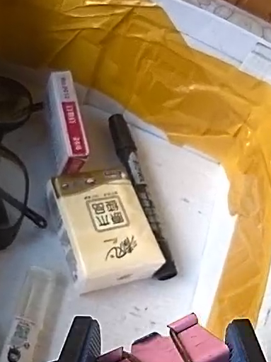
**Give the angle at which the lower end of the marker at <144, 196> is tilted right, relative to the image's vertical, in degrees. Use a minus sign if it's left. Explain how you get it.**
Ends: lower <175, 276>; upper <112, 115>
Result: 21

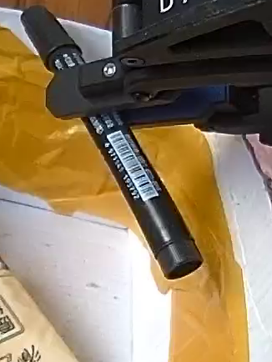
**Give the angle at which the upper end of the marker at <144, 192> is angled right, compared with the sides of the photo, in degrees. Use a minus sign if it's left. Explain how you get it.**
Ends: upper <97, 110>; lower <186, 276>
Result: -28

